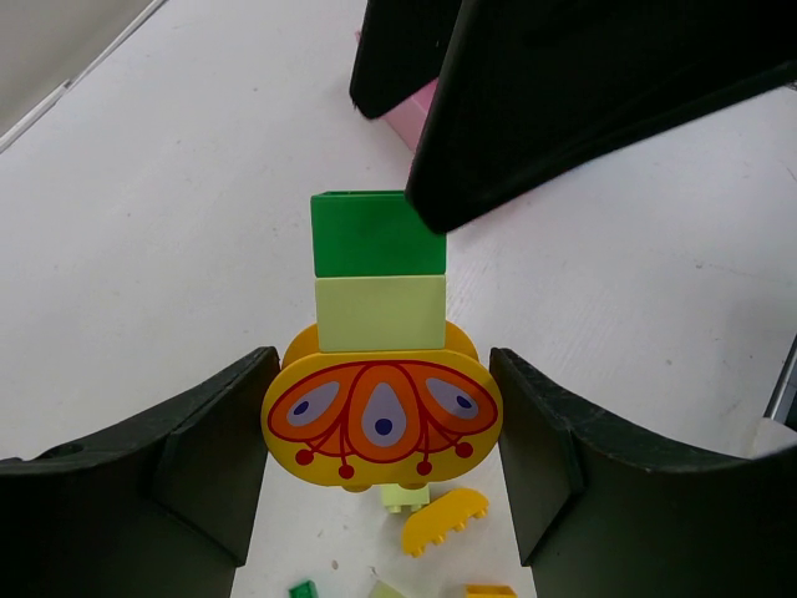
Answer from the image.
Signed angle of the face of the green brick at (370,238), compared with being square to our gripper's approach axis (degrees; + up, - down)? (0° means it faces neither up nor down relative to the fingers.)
42
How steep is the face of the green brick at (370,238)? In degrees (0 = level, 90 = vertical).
31°
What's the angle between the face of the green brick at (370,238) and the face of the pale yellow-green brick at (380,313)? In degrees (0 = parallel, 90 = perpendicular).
4°
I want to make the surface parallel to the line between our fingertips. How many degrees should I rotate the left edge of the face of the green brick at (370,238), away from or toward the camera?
Turn it away from the camera by 2°
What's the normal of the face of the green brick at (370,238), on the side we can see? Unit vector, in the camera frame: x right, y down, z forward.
(0.03, 0.15, -0.99)
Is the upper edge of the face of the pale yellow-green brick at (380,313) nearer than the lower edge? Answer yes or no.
Yes
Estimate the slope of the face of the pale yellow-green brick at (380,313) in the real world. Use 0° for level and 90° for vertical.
35°
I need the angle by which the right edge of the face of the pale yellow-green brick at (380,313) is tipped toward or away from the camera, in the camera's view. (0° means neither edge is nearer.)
0°
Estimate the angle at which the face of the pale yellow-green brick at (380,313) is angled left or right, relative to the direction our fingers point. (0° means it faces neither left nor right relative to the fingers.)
Right by 3°
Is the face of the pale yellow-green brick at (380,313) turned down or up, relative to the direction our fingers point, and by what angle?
Up by 38°
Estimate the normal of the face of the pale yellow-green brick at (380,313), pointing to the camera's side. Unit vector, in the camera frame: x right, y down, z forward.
(0.04, 0.21, -0.98)
